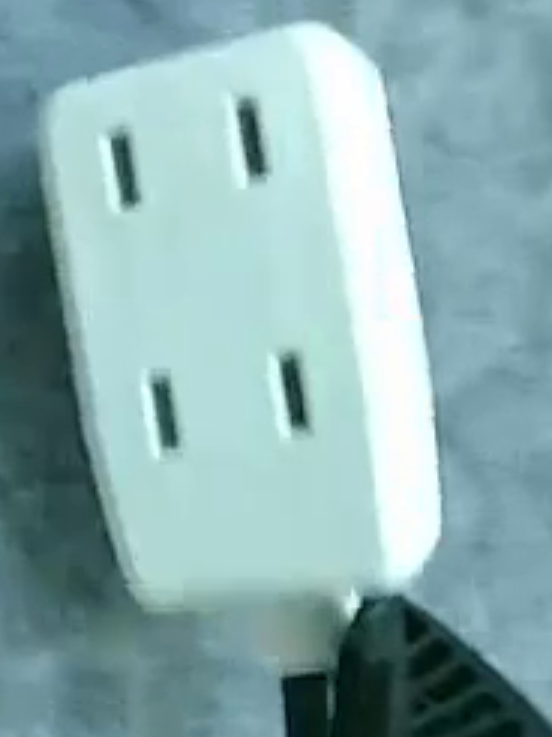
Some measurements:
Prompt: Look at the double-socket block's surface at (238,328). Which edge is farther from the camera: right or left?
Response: Left

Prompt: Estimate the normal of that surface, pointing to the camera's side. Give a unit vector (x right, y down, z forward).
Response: (-0.25, 0.08, -0.96)

